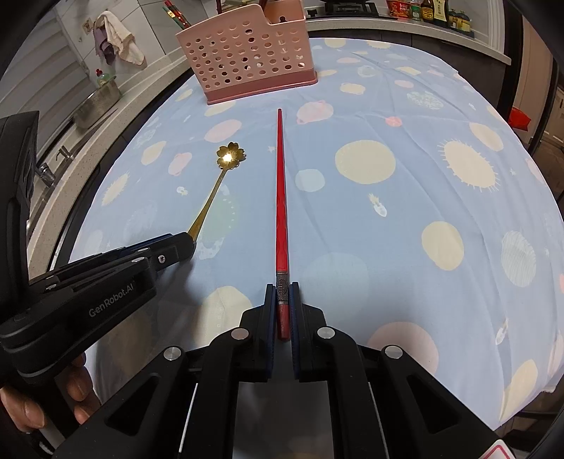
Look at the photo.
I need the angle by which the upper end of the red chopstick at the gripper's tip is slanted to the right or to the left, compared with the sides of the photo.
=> Left by 1°.
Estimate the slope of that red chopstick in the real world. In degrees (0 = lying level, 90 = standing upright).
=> 2°.
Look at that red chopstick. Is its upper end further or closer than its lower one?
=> Further.
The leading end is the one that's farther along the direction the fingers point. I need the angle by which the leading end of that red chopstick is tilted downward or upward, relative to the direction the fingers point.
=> Up by 44°.
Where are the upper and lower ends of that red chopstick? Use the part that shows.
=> [279, 108] and [283, 340]
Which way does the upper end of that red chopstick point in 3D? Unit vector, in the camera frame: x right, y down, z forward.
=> [-0.02, -0.84, 0.54]
